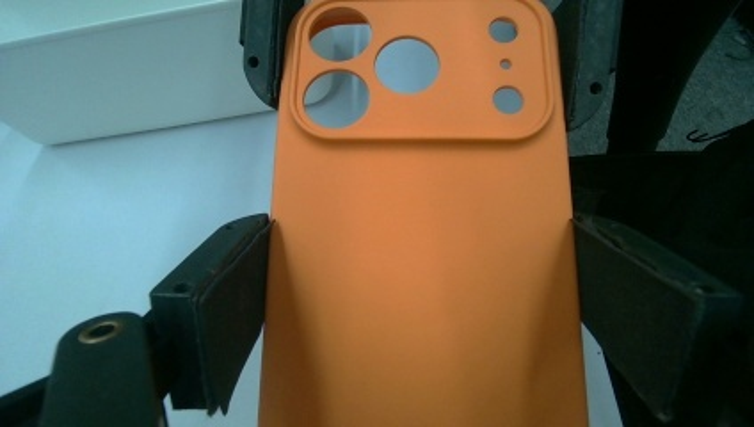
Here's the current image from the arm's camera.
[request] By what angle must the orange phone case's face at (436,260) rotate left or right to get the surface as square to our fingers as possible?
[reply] turn it right by 3°
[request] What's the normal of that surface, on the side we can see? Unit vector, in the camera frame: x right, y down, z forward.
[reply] (-0.04, -0.16, -0.99)
